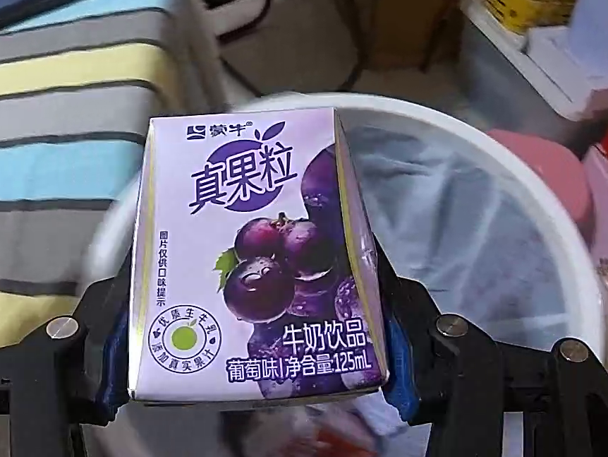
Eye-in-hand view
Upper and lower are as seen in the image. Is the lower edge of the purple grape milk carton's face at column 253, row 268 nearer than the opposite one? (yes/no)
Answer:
Yes.
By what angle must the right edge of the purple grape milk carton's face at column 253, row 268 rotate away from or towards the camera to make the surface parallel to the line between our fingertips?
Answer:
Turn it 3° away from the camera.
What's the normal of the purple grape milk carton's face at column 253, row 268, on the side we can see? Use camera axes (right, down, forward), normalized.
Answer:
x=0.06, y=-0.42, z=-0.91
